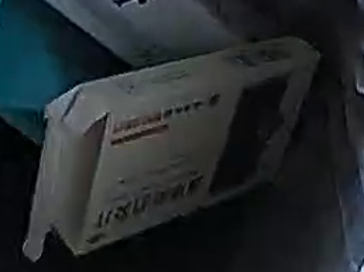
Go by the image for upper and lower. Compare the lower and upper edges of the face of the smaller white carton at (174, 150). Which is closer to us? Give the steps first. Normal (right, down, forward): (0.60, 0.54, -0.58)
Result: The upper edge
